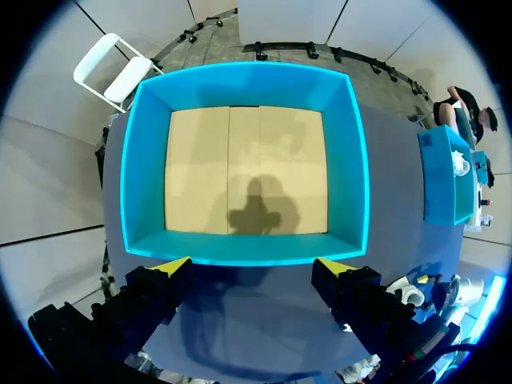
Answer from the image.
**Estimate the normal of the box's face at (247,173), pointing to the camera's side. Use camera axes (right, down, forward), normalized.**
[0.02, -0.02, -1.00]

